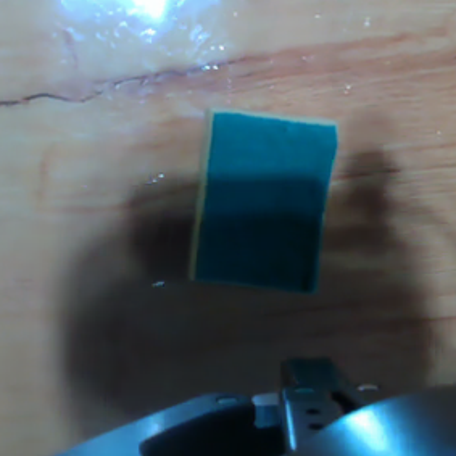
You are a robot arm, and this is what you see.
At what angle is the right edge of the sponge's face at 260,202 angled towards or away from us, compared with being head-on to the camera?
Away from us by 7 degrees.
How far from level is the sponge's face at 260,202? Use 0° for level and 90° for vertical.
2 degrees.
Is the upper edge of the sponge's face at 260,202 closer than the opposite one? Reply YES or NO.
YES
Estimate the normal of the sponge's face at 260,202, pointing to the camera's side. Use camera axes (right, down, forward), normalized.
x=0.08, y=0.23, z=-0.97
